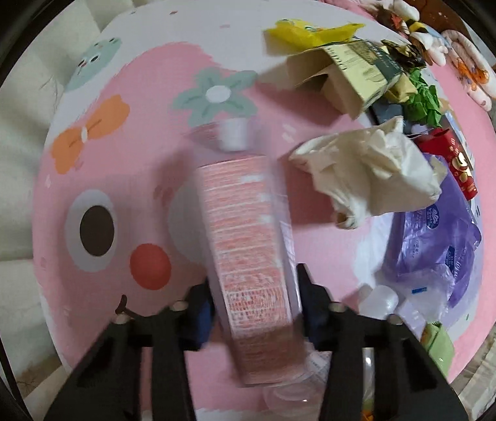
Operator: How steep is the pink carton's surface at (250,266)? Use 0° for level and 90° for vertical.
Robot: 5 degrees
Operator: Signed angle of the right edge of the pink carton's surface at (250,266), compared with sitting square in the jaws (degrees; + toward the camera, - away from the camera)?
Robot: 0
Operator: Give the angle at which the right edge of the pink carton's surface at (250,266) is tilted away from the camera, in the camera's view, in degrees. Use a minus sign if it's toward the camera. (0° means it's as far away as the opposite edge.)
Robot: 0
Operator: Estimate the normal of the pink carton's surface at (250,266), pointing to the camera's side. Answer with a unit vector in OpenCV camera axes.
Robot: x=-0.02, y=-0.12, z=-0.99
